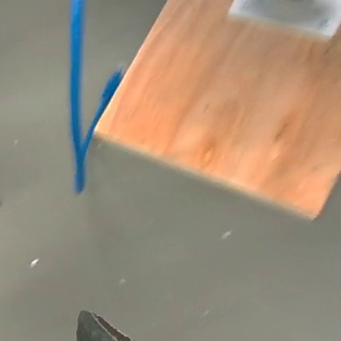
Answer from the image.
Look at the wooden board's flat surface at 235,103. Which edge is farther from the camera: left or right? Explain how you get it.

Normal (right, down, forward): x=0.11, y=-0.42, z=-0.90
Result: the right edge

